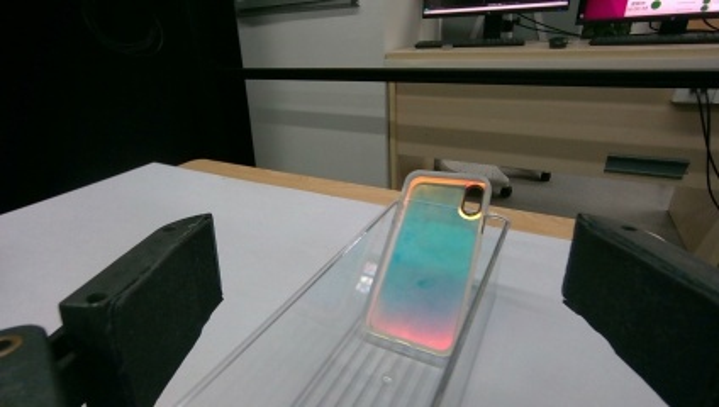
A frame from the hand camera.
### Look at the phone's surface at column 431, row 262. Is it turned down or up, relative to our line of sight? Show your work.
Normal (right, down, forward): (-0.34, -0.43, -0.84)
Result: up

